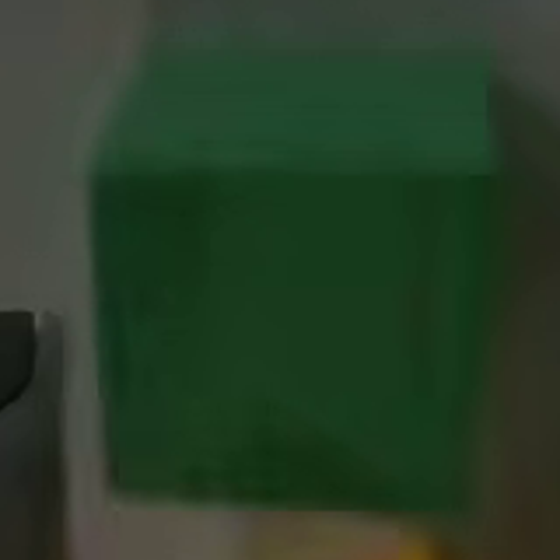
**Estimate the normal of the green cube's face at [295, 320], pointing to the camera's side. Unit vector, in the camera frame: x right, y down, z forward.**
(-0.04, 0.23, -0.97)

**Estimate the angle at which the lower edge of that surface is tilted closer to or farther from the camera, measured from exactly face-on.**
Farther from the camera by 15 degrees.

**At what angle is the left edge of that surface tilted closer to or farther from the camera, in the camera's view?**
Farther from the camera by 1 degree.

